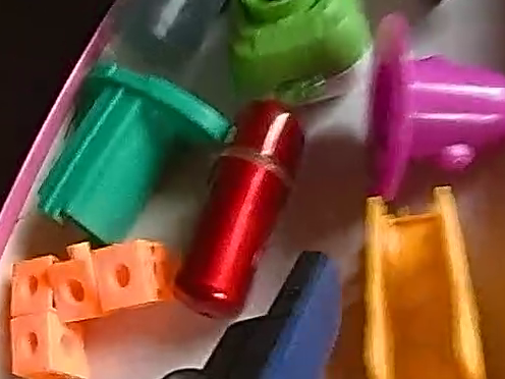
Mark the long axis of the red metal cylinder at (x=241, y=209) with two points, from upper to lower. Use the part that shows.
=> (x=281, y=103) and (x=206, y=315)
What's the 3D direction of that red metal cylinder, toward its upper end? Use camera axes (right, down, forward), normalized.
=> x=0.33, y=-0.88, z=0.35
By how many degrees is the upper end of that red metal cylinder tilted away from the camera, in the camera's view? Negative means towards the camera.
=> 19
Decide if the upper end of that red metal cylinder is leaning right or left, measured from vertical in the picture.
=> right
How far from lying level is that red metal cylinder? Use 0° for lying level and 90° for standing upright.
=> 3 degrees
